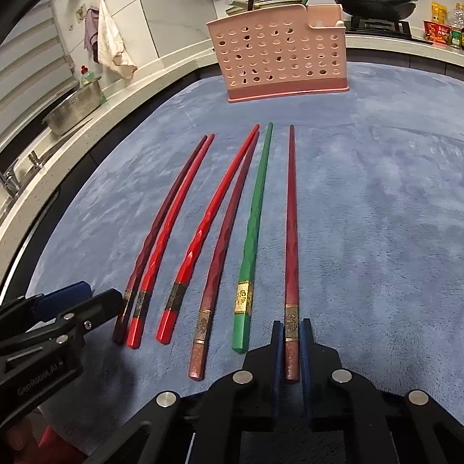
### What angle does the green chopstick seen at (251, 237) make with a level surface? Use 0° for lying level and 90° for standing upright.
1 degree

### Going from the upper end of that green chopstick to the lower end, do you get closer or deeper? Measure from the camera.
closer

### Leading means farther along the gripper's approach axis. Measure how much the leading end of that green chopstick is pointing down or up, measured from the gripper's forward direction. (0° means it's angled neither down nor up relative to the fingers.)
up by 43 degrees

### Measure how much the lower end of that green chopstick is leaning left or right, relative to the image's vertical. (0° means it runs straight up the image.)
left by 8 degrees

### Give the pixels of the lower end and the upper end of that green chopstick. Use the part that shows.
(239, 353) and (271, 122)

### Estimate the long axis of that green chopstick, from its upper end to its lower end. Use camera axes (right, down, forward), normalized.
x=-0.15, y=0.76, z=-0.63

